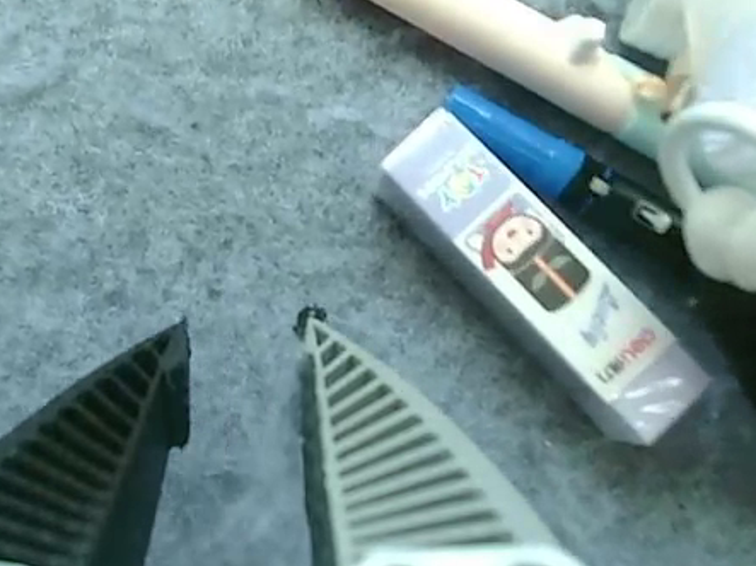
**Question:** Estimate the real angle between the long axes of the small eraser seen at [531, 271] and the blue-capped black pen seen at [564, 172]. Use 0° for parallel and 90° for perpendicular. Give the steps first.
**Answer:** Ends: upper [403, 139]; lower [679, 423]
Axis, lower to upper (right, down, forward): [-0.66, -0.75, 0.01]
Other ends: right [694, 257]; left [448, 96]
Other axis, left to right: [0.81, 0.59, 0.04]
Result: 12 deg

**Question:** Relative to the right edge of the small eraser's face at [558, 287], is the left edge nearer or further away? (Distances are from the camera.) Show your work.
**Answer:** Normal (right, down, forward): [0.15, -0.13, -0.98]
Result: nearer

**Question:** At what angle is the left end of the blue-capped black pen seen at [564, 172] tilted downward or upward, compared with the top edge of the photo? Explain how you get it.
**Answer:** Ends: left [448, 96]; right [694, 257]
Result: up by 33 deg

